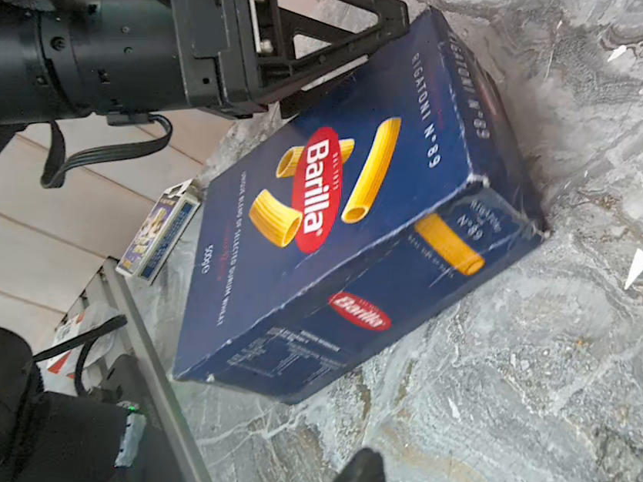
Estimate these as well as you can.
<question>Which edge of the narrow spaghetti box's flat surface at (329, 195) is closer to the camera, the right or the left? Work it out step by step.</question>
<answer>Normal (right, down, forward): (-0.73, -0.41, -0.55)
Result: The right edge</answer>
